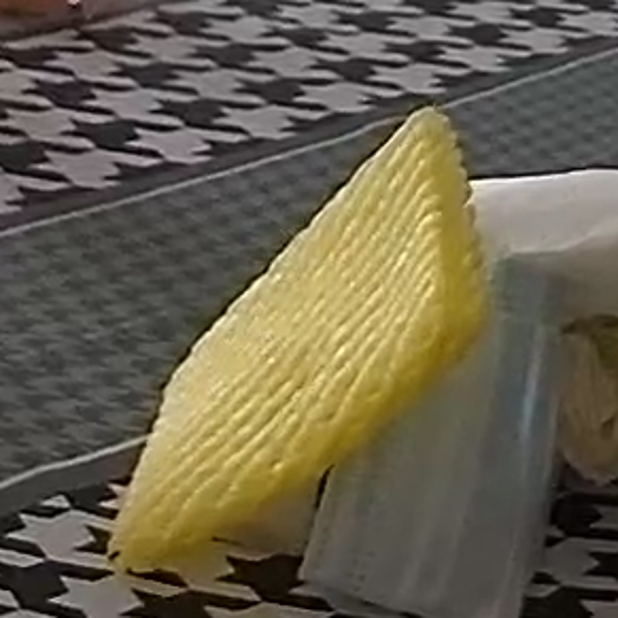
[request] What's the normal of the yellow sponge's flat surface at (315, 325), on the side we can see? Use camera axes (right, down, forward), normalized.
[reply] x=-0.76, y=-0.40, z=-0.52
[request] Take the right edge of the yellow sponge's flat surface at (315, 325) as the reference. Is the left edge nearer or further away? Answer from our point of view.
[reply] Further away.
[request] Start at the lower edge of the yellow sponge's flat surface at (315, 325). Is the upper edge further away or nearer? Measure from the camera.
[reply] Further away.
